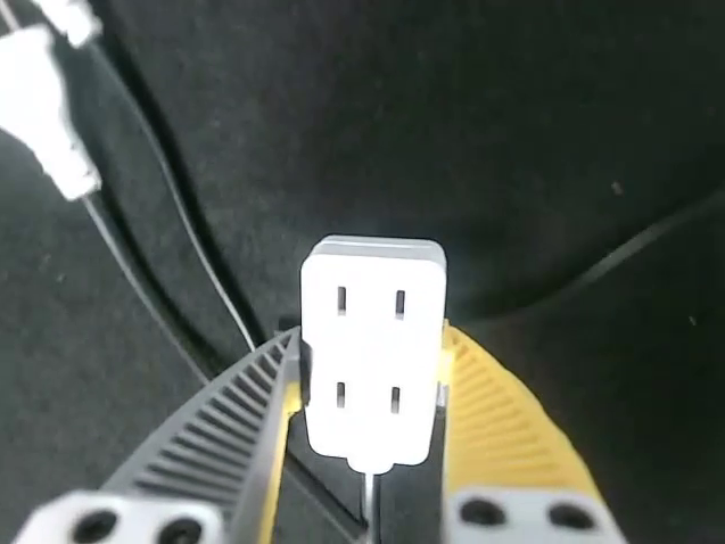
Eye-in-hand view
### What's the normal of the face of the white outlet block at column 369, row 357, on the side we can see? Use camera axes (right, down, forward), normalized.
x=-0.08, y=0.32, z=-0.95

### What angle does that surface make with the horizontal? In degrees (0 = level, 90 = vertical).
7 degrees

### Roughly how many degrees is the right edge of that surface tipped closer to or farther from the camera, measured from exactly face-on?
4 degrees closer

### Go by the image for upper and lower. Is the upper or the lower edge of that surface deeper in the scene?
Lower

